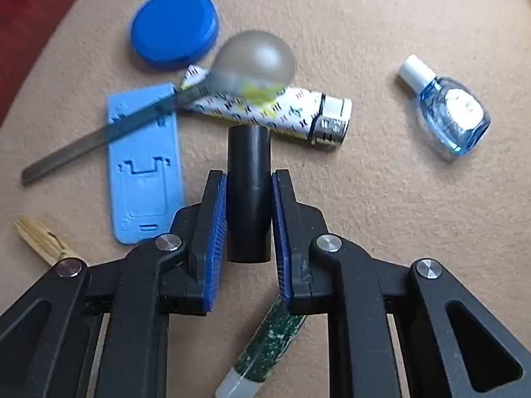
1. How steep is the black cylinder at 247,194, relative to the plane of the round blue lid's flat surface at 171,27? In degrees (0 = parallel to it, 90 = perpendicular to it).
5 degrees
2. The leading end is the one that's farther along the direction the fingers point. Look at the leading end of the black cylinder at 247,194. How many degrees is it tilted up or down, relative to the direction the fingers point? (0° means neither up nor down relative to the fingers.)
up by 59 degrees
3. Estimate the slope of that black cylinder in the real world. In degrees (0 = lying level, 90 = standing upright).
8 degrees
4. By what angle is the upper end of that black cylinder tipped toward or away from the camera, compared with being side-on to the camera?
toward the camera by 1 degree
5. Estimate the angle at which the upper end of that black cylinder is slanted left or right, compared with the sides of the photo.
left by 1 degree
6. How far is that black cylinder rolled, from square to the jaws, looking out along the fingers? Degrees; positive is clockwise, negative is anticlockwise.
-1
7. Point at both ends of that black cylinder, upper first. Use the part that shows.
246,125 and 248,263
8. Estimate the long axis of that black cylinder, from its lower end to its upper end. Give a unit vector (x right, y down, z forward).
(-0.02, -1.00, -0.04)
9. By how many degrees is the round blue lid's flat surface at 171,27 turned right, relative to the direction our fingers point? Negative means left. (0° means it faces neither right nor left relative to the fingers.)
-5
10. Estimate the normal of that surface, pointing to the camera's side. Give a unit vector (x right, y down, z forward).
(-0.02, -0.05, -1.00)
